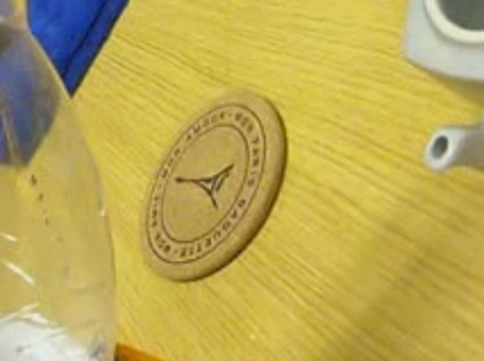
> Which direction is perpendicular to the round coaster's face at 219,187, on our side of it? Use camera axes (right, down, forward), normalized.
x=-0.74, y=-0.35, z=-0.57
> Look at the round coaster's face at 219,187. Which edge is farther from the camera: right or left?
The left edge
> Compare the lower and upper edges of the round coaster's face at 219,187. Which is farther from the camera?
The upper edge
